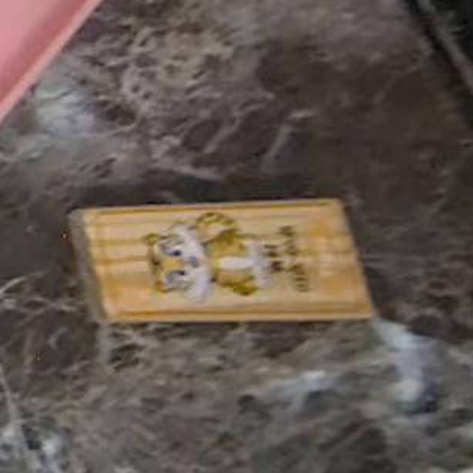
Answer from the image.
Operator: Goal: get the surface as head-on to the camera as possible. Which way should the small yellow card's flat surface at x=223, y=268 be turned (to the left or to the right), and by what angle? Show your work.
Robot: Normal (right, down, forward): [0.34, -0.11, -0.93]
Result: Turn it 20 degrees left.
